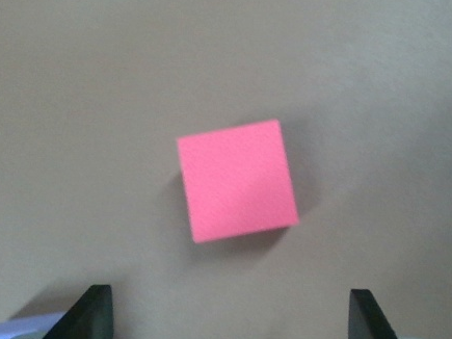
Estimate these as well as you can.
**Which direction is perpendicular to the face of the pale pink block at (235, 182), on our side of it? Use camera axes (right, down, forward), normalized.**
[-0.12, -0.13, -0.98]

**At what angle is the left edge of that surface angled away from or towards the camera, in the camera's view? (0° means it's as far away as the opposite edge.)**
Away from the camera by 6 deg

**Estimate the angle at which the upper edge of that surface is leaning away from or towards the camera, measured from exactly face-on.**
Away from the camera by 5 deg

